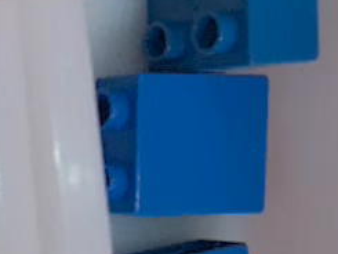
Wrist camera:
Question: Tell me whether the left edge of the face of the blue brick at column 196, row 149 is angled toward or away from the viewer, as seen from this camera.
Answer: Toward.

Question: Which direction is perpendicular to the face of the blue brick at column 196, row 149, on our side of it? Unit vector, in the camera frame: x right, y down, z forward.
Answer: (0.66, -0.01, -0.75)

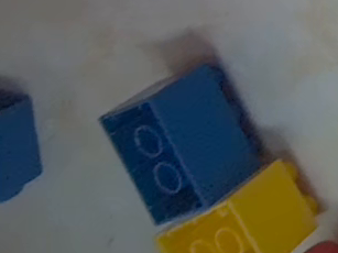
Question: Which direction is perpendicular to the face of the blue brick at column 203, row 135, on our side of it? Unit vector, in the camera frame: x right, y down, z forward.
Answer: (0.42, -0.12, -0.90)

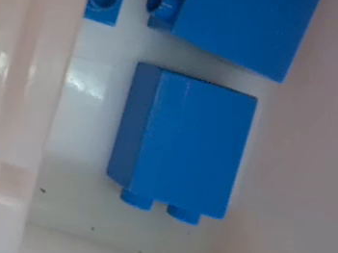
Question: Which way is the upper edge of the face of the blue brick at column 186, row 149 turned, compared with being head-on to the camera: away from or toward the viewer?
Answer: Toward.

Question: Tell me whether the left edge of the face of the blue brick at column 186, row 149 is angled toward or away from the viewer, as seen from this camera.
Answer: Toward.

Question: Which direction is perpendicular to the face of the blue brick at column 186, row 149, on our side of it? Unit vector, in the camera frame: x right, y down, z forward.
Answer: (0.47, 0.22, -0.85)

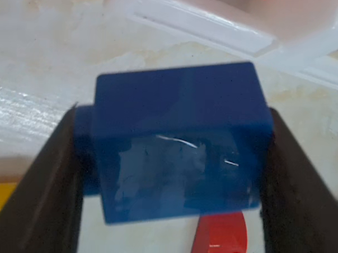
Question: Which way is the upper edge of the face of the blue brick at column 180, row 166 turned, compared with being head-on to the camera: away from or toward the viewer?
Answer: Toward.

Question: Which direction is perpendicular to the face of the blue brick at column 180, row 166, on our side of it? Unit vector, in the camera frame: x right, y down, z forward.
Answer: (0.09, 0.74, -0.66)

